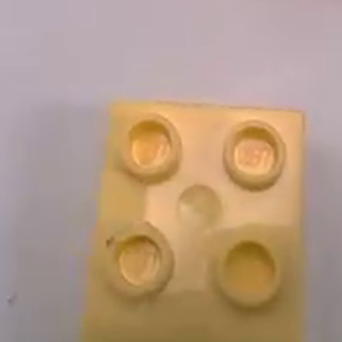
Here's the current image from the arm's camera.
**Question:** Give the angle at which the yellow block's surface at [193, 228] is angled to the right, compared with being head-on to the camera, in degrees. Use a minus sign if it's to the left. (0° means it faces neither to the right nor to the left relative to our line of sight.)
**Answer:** -2

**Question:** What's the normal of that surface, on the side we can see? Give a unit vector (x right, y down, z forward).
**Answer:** [-0.07, -0.16, -0.98]

